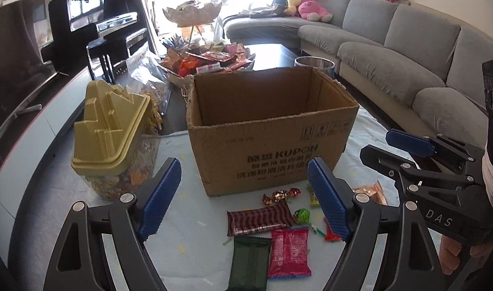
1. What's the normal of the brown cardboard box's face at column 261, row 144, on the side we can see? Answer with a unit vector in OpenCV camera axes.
x=0.17, y=0.70, z=-0.69
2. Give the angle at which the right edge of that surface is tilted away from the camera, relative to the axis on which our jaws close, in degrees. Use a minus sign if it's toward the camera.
9
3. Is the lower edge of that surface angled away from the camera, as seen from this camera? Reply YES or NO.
YES
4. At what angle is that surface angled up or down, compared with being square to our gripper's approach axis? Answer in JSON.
{"direction": "down", "degrees": 19}
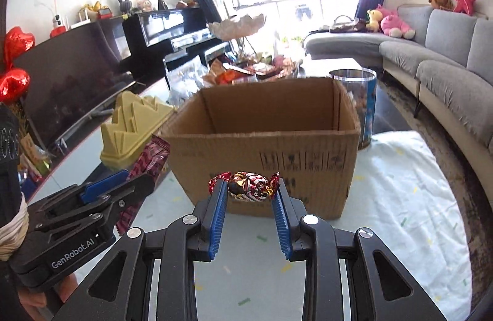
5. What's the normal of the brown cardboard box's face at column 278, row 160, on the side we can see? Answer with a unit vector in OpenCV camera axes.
x=-0.26, y=0.69, z=-0.67
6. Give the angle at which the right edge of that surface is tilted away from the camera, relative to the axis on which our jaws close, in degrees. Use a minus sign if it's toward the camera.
-15
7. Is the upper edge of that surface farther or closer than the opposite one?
Closer
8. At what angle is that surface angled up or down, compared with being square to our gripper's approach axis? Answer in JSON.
{"direction": "down", "degrees": 23}
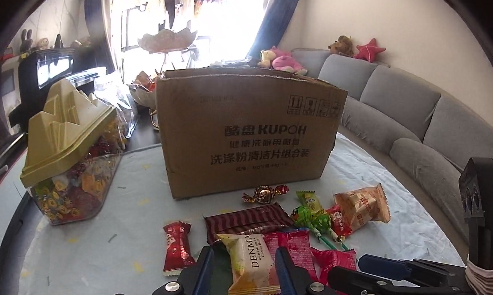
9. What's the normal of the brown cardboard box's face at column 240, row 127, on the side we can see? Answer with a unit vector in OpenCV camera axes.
x=0.30, y=0.47, z=-0.83
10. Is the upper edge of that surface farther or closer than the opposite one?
Closer
